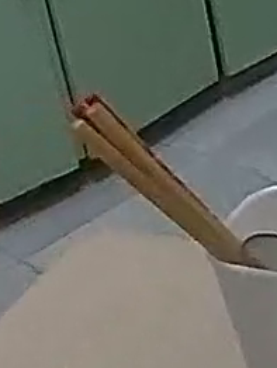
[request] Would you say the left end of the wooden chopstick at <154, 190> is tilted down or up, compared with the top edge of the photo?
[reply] Up.
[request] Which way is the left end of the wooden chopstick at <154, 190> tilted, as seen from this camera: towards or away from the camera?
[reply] Towards.
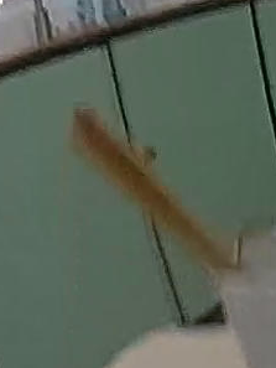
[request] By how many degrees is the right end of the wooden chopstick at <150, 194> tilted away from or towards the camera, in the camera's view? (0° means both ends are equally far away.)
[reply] Away by 12 degrees.
